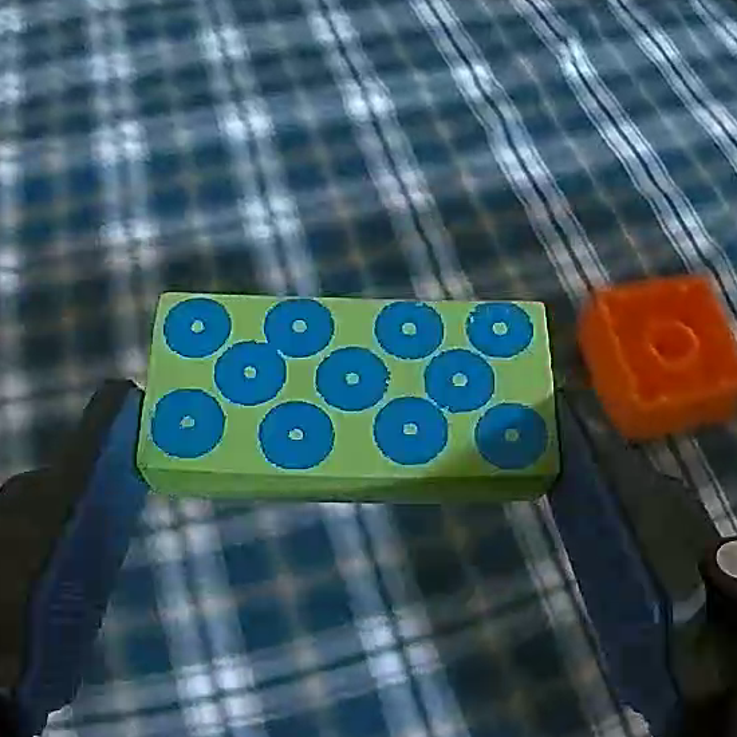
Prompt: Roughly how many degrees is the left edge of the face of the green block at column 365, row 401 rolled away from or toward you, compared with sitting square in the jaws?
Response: 0 degrees

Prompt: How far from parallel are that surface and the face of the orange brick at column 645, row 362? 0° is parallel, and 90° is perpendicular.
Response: 3 degrees

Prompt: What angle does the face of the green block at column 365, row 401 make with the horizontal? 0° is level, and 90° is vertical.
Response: 6 degrees

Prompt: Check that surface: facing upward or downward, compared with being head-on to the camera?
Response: upward

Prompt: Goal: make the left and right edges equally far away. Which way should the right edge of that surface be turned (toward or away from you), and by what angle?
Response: turn it toward me by 2 degrees

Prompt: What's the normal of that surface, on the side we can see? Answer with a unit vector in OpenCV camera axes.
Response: [0.04, -0.39, -0.92]

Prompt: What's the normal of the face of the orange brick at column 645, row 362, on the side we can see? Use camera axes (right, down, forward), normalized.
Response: [0.08, -0.42, -0.90]

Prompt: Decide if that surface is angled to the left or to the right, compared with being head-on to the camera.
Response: to the right

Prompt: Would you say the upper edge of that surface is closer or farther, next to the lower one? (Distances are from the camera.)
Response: farther

